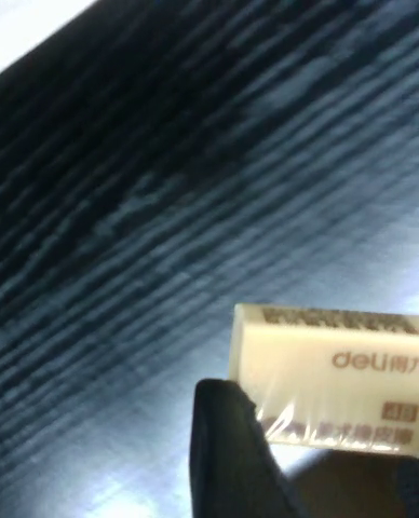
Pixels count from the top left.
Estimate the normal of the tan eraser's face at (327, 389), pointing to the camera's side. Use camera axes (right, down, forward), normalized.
x=0.13, y=0.20, z=-0.97

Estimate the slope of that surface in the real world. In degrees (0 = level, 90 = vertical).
7°.

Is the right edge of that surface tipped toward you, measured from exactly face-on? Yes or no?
No.

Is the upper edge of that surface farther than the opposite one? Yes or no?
No.

